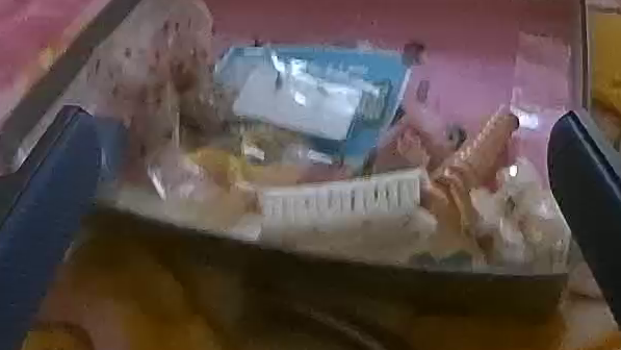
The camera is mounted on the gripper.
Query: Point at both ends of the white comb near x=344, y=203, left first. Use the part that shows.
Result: x=261, y=213 and x=427, y=189
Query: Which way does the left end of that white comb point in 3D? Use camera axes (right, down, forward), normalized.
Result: [-0.98, 0.14, 0.11]
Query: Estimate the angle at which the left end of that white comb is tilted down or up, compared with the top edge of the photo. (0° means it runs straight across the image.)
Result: 9° down.
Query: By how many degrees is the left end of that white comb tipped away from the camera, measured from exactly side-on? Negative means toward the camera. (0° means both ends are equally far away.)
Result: 4
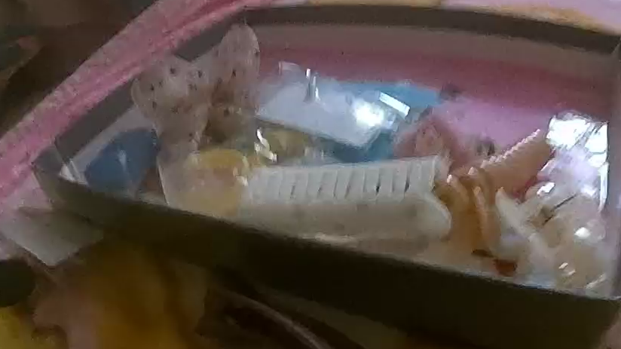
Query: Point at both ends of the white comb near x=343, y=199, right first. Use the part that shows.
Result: x=451, y=205 and x=235, y=196
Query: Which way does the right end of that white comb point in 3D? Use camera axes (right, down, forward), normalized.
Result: [0.95, 0.03, -0.32]
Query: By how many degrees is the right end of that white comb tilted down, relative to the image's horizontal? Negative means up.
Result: 2
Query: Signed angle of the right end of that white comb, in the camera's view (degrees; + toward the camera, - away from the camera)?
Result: 15
